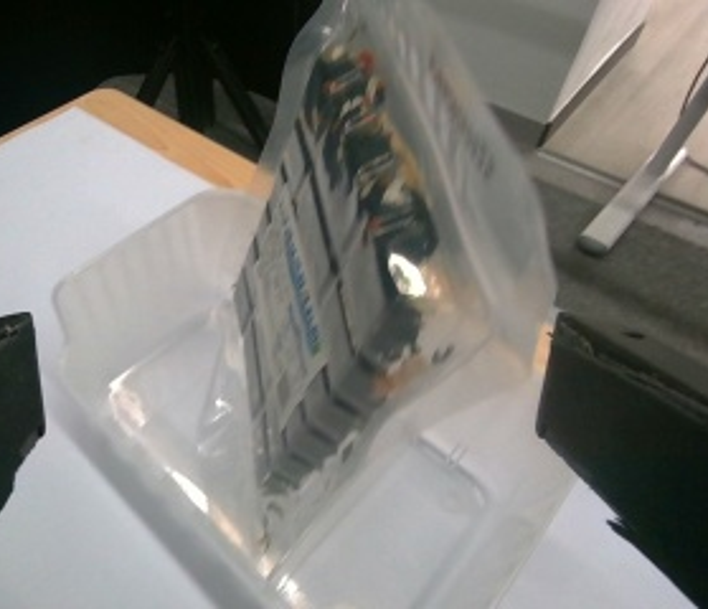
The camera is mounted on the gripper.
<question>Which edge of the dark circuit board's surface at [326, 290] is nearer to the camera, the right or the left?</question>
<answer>Right</answer>
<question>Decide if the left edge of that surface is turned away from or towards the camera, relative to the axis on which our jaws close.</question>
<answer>Away</answer>
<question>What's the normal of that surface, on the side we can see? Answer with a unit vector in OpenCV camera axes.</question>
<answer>[-0.90, -0.05, -0.44]</answer>
